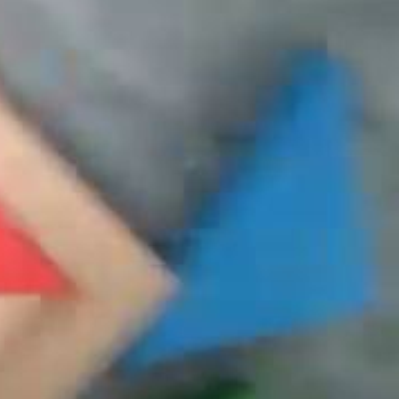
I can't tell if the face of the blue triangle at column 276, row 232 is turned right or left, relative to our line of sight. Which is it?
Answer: Right
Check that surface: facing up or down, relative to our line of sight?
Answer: Down
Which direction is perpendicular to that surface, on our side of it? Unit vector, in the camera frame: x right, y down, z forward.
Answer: x=0.43, y=0.10, z=-0.90
